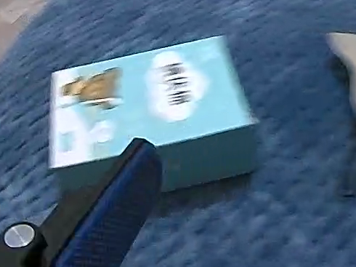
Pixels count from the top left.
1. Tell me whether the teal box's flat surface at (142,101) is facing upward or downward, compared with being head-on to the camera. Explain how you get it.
Normal (right, down, forward): x=-0.19, y=-0.58, z=-0.79
Result: Up.
